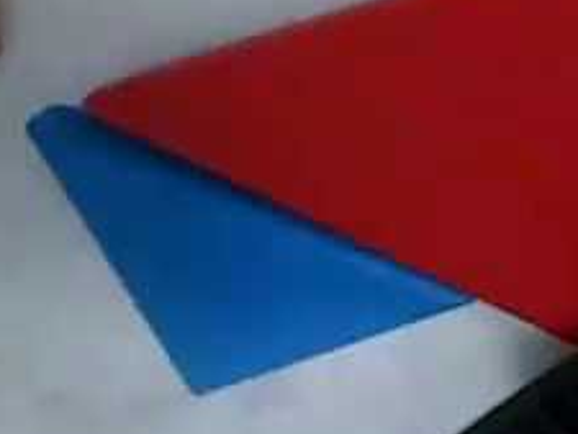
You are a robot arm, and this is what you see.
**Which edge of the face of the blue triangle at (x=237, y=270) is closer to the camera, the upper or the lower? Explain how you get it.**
Normal (right, down, forward): x=-0.35, y=0.37, z=-0.86
Result: upper

